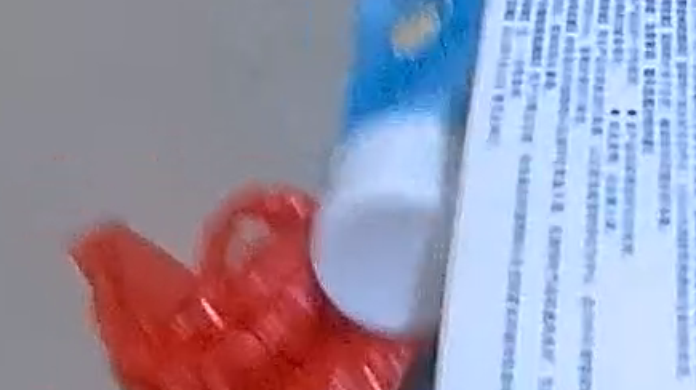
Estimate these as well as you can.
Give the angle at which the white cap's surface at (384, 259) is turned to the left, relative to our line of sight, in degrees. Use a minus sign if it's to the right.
22
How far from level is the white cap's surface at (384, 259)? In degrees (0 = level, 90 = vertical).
64 degrees.
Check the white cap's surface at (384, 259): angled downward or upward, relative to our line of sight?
Downward.
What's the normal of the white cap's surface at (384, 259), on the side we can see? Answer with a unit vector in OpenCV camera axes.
x=-0.36, y=0.44, z=-0.82
